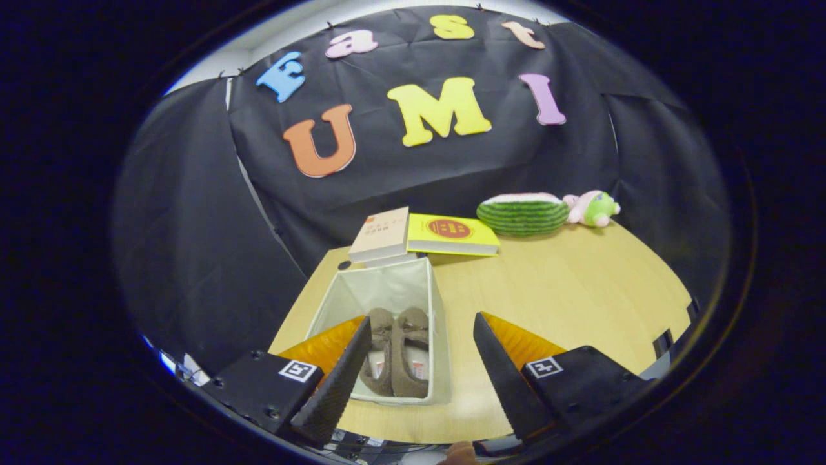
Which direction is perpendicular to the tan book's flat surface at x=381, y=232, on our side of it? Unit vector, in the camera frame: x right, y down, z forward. x=-0.29, y=-0.84, z=-0.47
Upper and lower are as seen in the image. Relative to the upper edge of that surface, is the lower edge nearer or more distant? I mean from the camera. nearer
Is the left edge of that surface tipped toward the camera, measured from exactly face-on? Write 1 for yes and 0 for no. 0
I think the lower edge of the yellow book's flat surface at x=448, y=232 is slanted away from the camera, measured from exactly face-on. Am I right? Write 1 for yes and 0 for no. 0
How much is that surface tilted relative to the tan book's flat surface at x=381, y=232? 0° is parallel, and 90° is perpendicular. 22°
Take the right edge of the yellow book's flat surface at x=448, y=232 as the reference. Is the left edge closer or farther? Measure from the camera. closer
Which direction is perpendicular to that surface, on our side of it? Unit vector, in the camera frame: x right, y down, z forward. x=0.10, y=-0.86, z=-0.50
